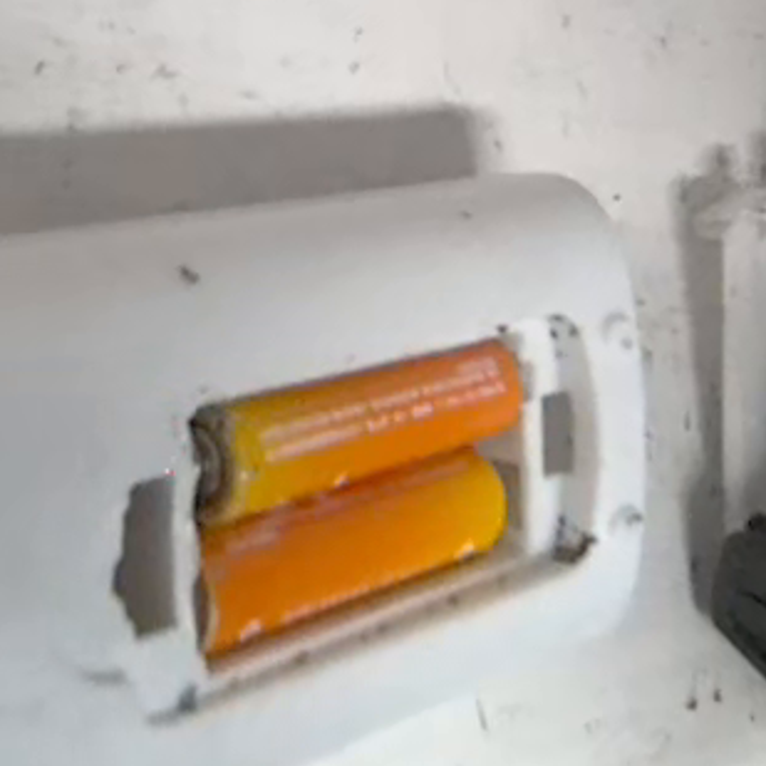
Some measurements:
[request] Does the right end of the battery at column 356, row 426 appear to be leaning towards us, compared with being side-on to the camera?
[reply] No.
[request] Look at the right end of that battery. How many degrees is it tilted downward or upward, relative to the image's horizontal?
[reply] 16° up.
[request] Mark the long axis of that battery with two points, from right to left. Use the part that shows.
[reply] column 524, row 376 and column 189, row 475
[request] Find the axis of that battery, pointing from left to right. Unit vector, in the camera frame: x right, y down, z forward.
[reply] [0.66, -0.17, 0.73]
